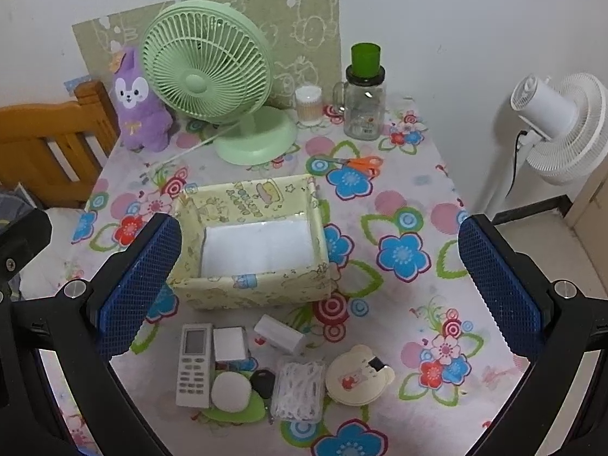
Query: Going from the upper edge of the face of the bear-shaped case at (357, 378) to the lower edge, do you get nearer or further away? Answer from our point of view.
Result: Nearer
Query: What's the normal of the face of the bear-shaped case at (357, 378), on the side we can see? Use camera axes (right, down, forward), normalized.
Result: x=-0.11, y=-0.57, z=-0.82
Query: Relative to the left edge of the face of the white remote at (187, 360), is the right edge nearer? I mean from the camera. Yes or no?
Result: Yes
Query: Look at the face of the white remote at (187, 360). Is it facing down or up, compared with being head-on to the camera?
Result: Up
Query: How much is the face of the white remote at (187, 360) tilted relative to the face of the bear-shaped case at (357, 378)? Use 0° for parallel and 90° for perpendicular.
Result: 8 degrees
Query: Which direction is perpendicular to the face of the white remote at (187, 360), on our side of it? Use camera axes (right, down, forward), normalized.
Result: x=-0.23, y=-0.61, z=-0.76
